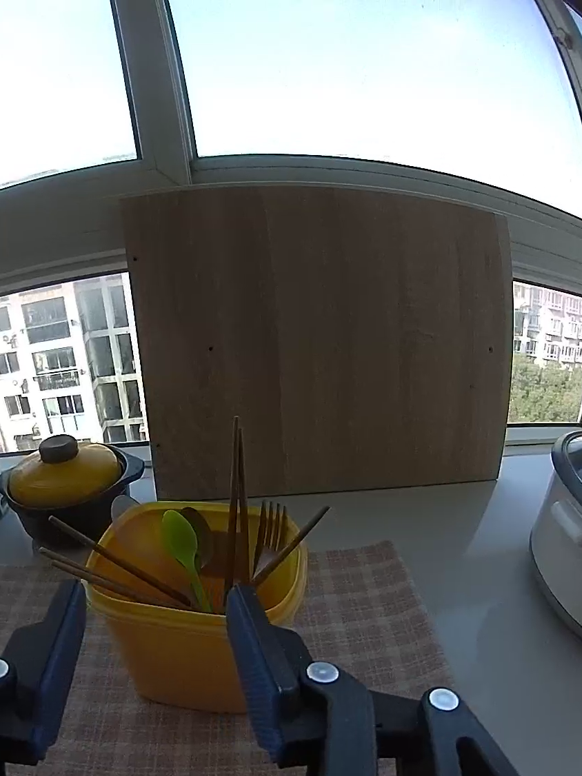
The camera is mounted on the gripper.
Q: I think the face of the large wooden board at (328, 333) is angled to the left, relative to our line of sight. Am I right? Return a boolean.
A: false
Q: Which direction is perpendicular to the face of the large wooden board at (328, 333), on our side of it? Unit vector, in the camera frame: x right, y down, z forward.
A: x=0.20, y=0.21, z=-0.96
